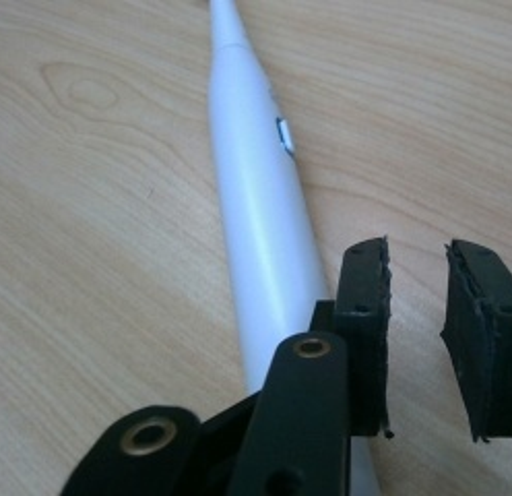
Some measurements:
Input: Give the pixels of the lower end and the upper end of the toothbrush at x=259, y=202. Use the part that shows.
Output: x=290, y=383 and x=225, y=0
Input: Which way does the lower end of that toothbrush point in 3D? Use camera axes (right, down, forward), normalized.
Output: x=0.14, y=0.89, z=-0.44
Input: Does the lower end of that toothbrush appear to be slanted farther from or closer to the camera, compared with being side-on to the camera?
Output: Closer to the camera.
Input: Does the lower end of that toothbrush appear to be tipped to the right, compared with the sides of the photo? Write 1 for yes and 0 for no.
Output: 1
